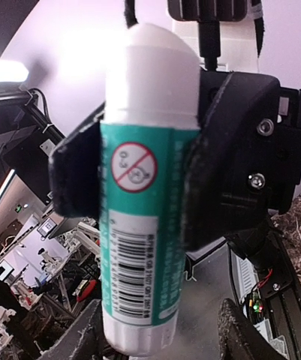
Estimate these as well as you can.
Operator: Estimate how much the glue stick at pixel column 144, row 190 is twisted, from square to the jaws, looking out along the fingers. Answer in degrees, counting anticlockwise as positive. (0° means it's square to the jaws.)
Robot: -5
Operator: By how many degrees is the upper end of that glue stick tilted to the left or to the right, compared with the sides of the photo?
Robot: Right by 4°.
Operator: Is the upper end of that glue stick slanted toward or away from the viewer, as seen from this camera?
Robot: Toward.
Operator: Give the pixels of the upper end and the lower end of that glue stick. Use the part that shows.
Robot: column 158, row 25 and column 134, row 356
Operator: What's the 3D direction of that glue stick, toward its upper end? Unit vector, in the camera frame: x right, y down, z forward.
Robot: x=0.08, y=-0.97, z=-0.25
